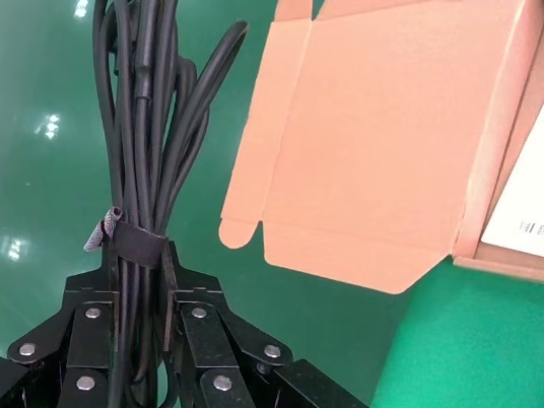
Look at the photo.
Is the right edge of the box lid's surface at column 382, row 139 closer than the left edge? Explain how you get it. Normal (right, down, forward): [-0.44, -0.19, -0.88]
Result: yes
